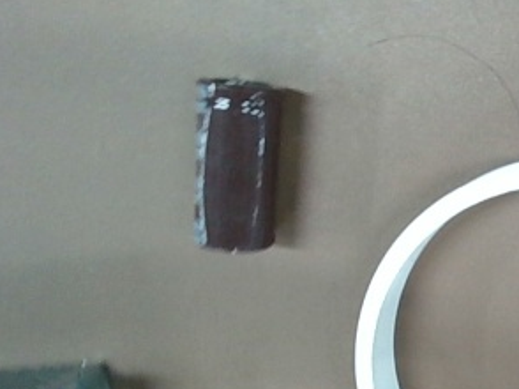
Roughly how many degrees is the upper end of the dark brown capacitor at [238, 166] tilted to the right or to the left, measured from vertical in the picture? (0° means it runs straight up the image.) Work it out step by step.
Ends: upper [239, 80]; lower [237, 250]
Result: right by 1 degree
